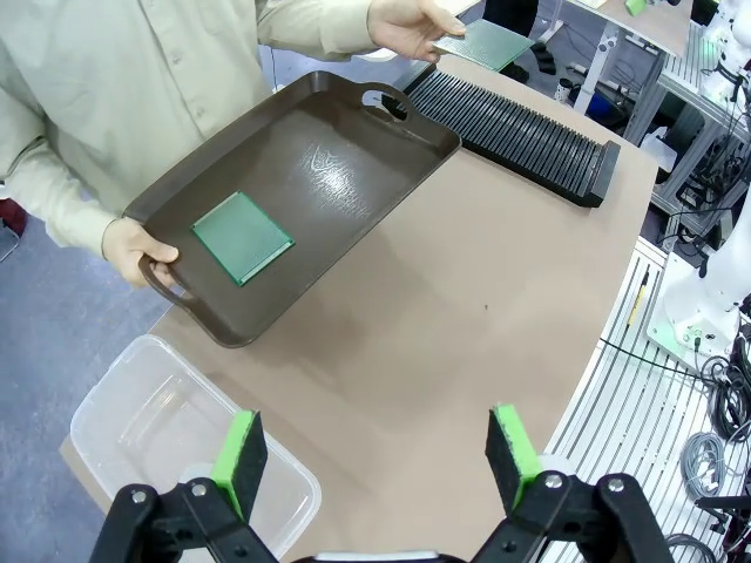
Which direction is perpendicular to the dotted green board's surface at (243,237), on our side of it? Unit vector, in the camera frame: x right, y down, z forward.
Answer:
x=-0.06, y=-0.42, z=-0.90
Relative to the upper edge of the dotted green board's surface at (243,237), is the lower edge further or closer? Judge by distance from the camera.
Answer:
closer
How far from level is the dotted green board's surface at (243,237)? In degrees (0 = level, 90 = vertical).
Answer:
4°
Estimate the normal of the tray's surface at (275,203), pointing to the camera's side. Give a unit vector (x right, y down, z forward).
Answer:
x=-0.07, y=-0.43, z=-0.90
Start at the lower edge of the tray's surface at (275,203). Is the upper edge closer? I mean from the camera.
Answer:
no
